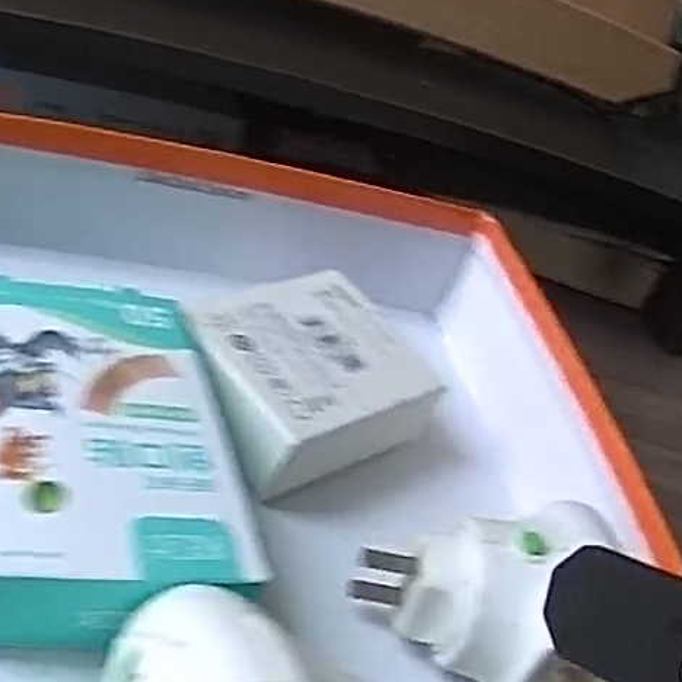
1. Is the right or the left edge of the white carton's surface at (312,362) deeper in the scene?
right
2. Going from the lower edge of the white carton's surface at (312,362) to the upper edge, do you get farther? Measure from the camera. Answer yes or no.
yes
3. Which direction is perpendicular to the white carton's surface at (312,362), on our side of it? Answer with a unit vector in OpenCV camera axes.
x=0.43, y=-0.72, z=-0.55
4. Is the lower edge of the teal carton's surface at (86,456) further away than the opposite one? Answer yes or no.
no
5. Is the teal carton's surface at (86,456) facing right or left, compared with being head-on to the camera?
right
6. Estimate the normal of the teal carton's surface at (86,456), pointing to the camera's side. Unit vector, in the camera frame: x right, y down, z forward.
x=0.41, y=-0.72, z=-0.56
